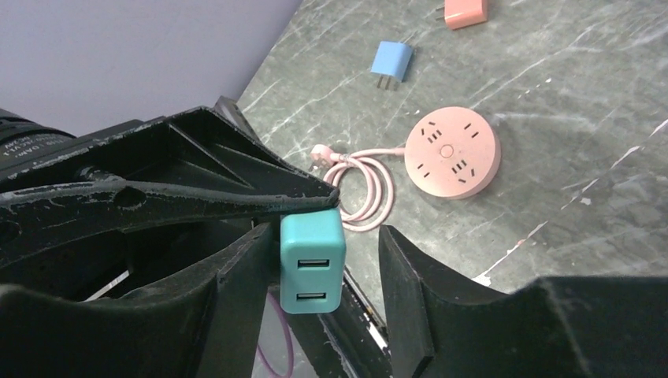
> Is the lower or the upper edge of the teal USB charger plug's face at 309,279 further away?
Lower
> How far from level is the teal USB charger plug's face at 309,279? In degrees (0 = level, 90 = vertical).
51°
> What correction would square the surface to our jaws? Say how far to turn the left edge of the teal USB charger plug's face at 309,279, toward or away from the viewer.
Turn it away from the viewer by 4°
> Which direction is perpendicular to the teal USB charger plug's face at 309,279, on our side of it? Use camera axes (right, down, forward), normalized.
(0.04, 0.45, -0.89)
